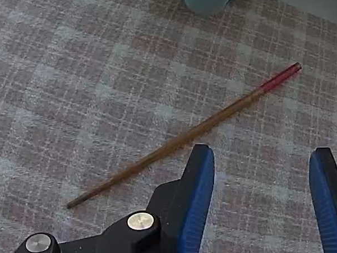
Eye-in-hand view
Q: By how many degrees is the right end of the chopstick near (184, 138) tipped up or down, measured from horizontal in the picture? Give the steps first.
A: Ends: right (301, 66); left (67, 208)
Result: Up by 31°
